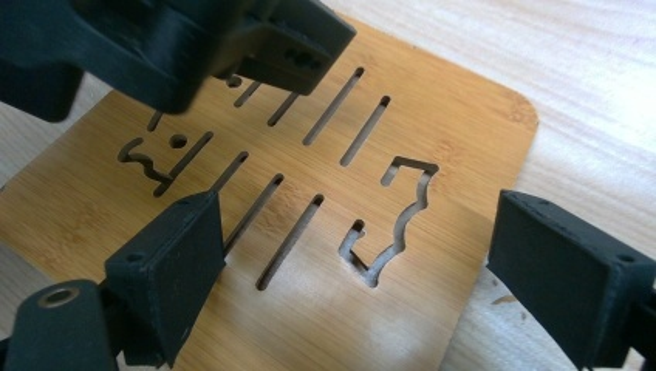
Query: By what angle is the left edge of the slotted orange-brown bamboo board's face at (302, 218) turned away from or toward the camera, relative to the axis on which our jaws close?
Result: Away by 1°.
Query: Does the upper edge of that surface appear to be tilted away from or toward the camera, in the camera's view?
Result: Away.
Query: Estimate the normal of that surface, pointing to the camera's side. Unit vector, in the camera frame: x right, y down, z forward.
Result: (0.00, -0.35, -0.94)
